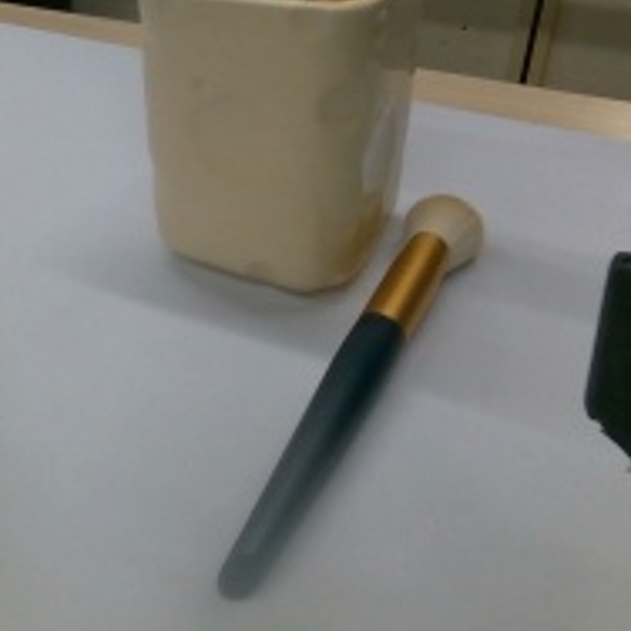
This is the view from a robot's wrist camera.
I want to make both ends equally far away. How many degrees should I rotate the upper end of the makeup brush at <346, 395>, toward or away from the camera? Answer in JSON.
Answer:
{"turn": "toward", "degrees": 39}
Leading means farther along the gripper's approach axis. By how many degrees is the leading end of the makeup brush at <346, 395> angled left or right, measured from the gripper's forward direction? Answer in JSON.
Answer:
{"direction": "right", "degrees": 37}
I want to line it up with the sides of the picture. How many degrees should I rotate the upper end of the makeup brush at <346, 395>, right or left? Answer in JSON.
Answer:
{"turn": "left", "degrees": 31}
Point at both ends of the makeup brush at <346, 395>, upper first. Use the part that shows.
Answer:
<461, 201> and <226, 595>
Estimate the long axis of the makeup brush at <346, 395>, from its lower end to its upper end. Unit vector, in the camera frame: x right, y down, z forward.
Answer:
(0.44, -0.64, 0.63)
